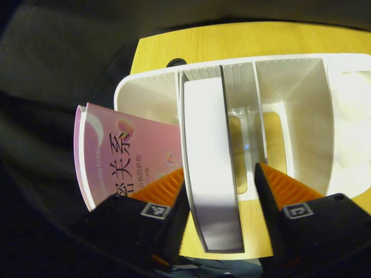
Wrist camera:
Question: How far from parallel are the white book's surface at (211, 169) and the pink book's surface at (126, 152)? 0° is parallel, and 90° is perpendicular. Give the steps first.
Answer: Normal (right, down, forward): (-0.31, 0.03, -0.95)
Other normal: (0.85, -0.02, -0.52)
Result: 77 deg.

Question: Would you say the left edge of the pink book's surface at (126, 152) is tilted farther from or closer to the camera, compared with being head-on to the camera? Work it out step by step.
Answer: Normal (right, down, forward): (0.85, -0.02, -0.52)
Result: Closer.

